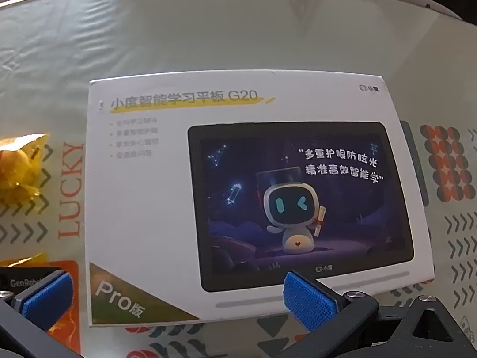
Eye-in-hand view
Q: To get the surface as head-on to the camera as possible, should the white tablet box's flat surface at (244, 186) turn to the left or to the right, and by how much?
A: turn it to the left by 11 degrees
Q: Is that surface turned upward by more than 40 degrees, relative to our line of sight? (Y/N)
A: N
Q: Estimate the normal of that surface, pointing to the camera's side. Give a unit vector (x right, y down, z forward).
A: x=0.16, y=-0.34, z=-0.93
